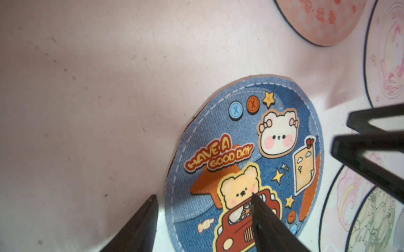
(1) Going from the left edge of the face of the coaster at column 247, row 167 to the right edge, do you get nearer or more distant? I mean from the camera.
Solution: More distant.
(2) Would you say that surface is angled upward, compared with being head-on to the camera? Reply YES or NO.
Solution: NO
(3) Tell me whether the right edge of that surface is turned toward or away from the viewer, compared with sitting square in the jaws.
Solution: Away from the viewer.
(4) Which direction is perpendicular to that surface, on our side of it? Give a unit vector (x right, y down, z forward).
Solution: x=0.37, y=0.13, z=-0.92
